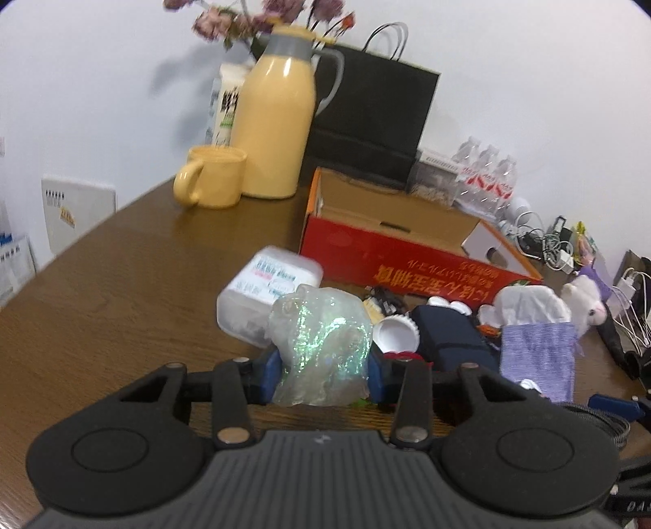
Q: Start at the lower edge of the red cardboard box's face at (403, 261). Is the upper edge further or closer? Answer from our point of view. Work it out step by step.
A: Normal (right, down, forward): (-0.03, 0.54, -0.84)
Result: closer
